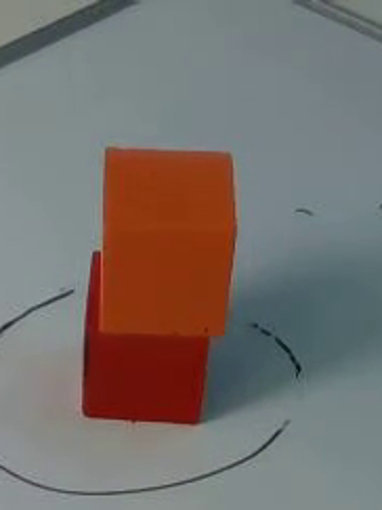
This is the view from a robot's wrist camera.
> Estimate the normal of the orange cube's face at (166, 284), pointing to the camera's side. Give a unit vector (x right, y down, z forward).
[0.02, 0.55, -0.83]
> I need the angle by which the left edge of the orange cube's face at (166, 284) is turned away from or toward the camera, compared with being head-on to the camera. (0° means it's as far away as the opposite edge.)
0 degrees
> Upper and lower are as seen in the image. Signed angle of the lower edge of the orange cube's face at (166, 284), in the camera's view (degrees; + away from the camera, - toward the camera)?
35
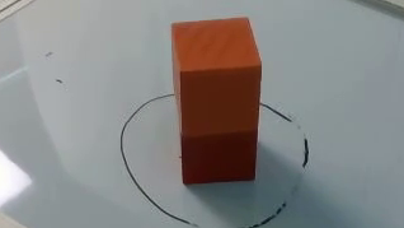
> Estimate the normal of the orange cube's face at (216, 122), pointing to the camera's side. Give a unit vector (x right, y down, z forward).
[0.10, 0.68, -0.73]
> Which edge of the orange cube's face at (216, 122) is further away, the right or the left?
right
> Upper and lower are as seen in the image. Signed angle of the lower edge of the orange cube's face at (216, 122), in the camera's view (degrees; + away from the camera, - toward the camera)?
44
